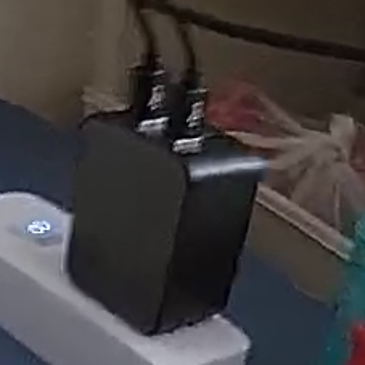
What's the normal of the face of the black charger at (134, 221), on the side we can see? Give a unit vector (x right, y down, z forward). x=-0.57, y=0.17, z=-0.80
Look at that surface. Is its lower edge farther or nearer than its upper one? farther
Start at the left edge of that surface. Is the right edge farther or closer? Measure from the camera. closer
